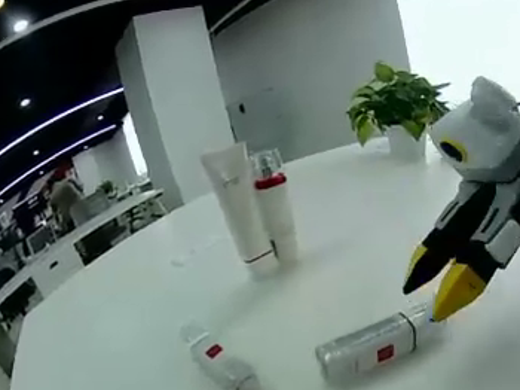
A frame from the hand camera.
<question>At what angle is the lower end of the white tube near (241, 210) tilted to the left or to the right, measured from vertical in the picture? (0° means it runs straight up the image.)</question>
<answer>To the right by 18°.</answer>
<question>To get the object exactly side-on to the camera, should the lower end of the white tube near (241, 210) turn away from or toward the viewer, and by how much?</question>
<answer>Turn it toward the viewer by 12°.</answer>
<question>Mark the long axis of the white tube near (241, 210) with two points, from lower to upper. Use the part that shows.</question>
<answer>(262, 273) and (222, 148)</answer>
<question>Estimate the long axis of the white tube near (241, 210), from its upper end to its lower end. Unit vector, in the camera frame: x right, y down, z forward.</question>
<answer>(0.28, 0.94, 0.17)</answer>
